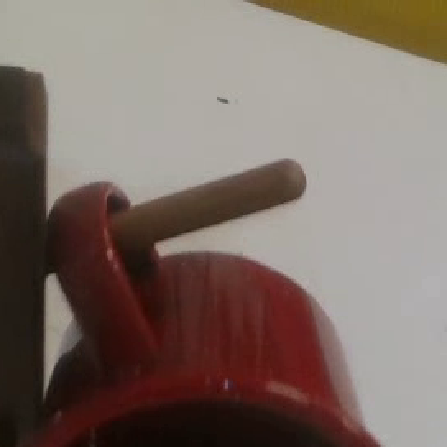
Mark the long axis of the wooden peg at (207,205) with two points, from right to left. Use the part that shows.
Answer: (304,174) and (111,235)
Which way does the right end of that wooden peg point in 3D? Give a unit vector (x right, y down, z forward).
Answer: x=0.91, y=-0.27, z=-0.31
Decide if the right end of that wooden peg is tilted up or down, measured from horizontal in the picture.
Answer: up
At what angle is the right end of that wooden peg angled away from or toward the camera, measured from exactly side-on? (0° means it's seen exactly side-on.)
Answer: toward the camera by 19°
